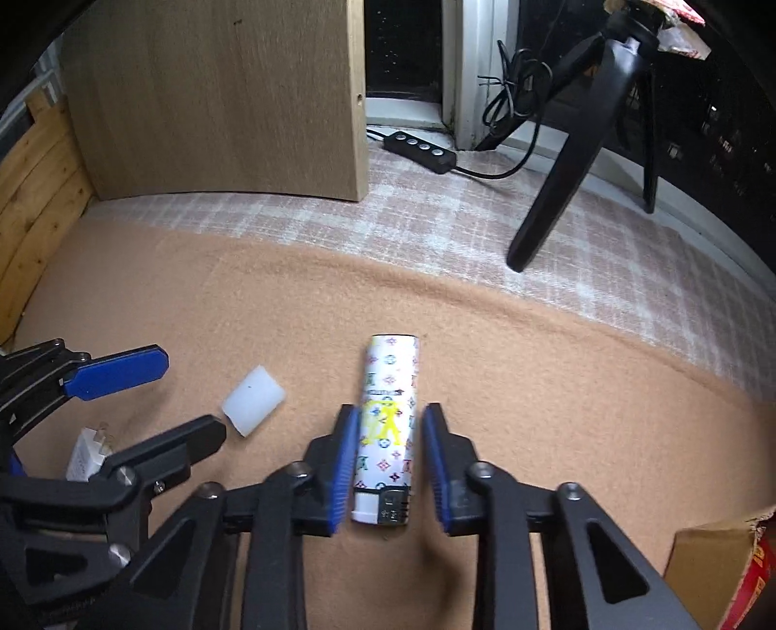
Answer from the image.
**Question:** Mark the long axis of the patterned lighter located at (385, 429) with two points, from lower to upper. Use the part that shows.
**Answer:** (379, 524) and (391, 333)

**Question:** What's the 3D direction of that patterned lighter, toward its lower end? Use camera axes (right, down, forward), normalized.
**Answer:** (-0.06, 0.88, -0.48)

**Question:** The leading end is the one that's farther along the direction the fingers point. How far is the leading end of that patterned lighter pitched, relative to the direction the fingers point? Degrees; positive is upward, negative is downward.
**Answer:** 50

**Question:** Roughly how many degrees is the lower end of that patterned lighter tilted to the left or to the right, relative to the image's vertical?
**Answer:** left by 4°

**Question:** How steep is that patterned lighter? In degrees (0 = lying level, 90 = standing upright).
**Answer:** 1°

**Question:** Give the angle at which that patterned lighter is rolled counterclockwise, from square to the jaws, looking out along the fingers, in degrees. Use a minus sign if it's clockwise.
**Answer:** -4

